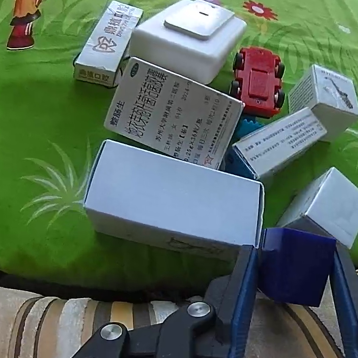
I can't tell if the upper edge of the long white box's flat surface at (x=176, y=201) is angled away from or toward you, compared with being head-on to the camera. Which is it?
away
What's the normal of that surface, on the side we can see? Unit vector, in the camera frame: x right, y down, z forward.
[0.14, -0.35, -0.93]
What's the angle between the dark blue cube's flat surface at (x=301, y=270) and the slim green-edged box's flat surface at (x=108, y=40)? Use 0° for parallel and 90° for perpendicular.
34°
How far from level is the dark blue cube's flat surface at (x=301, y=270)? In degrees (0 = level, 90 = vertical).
29°
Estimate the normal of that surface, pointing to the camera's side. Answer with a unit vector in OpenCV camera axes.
[-0.17, 0.00, -0.99]
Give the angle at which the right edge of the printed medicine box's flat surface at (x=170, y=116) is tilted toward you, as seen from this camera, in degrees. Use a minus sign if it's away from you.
8
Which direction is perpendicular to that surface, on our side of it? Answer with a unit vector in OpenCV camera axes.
[-0.10, 0.23, -0.97]
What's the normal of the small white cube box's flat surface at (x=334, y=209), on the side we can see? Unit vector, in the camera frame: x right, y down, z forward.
[0.14, -0.39, -0.91]
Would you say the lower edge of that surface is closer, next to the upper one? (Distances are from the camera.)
yes
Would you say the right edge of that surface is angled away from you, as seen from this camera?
yes
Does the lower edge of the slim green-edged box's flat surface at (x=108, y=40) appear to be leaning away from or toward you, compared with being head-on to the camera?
toward
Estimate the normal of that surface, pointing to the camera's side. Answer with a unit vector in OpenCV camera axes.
[0.24, -0.40, -0.88]
